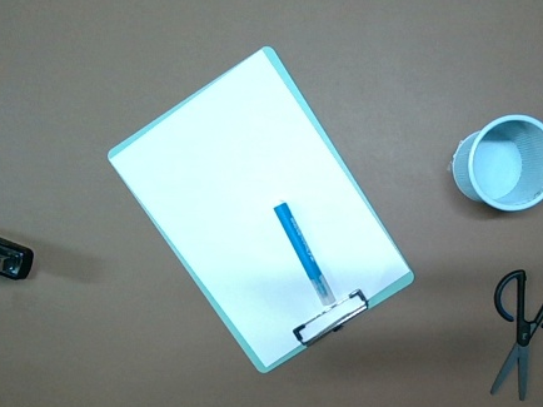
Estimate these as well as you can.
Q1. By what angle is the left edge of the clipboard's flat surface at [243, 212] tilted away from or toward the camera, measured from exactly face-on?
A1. 14° away from the camera

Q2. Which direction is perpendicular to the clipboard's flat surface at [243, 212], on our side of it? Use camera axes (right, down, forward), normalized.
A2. [-0.19, 0.01, -0.98]

